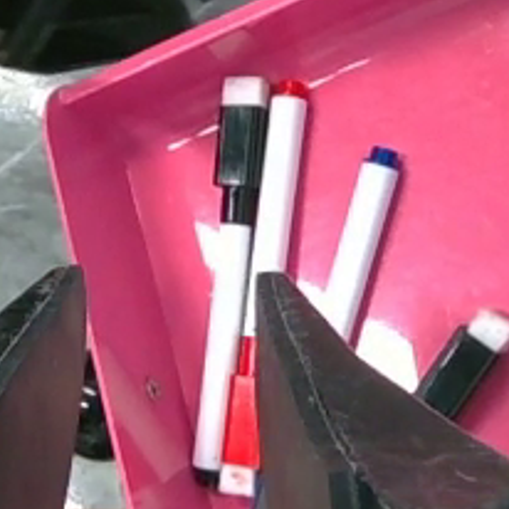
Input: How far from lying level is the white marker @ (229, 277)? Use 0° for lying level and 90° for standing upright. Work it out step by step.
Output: Ends: upper (252, 77); lower (204, 485)
Axis, lower to upper (right, down, forward): [0.11, -0.99, 0.07]
Up: [-0.13, -0.18, -0.98]
Result: 5°
